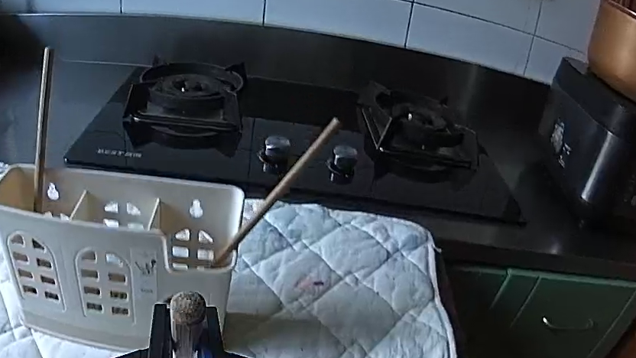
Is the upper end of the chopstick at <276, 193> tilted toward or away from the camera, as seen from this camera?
toward
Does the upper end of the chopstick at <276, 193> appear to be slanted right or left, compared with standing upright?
right
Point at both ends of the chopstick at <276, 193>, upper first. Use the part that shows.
<338, 119> and <212, 267>
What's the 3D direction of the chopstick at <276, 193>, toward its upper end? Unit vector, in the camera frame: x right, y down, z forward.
(0.65, -0.74, -0.16)
